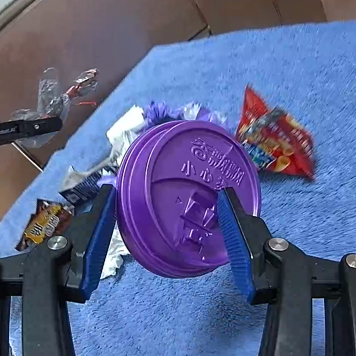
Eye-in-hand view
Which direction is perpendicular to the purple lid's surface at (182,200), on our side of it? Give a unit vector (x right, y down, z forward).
[0.43, -0.22, -0.88]
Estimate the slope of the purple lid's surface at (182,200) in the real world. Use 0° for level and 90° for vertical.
59°
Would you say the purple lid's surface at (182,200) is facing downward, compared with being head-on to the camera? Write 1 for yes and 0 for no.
0
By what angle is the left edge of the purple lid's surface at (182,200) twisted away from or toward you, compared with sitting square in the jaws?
23° toward
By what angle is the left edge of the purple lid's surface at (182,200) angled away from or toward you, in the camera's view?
27° toward
